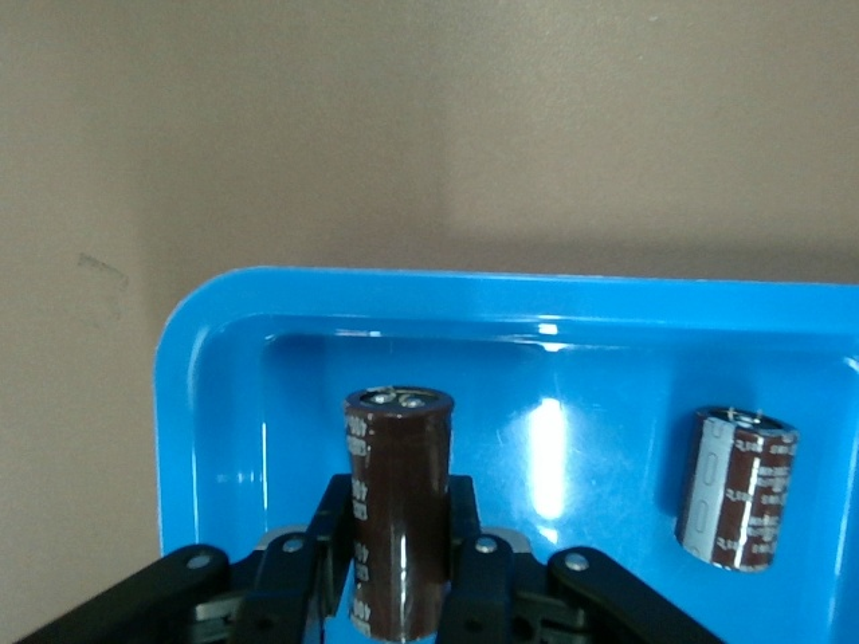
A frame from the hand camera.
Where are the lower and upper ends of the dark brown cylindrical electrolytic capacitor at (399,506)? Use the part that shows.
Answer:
(399,643) and (399,387)
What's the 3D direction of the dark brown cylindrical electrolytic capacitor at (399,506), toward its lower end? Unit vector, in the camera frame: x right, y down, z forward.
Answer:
x=-0.01, y=0.99, z=0.11
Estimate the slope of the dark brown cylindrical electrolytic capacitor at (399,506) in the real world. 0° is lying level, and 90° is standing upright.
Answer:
1°
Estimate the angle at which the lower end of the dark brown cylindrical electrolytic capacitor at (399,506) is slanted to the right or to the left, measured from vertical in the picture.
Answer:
0°
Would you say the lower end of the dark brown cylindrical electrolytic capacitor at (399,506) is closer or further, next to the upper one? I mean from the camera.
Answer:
further
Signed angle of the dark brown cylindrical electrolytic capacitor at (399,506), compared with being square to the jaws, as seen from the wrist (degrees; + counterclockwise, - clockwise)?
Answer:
-2
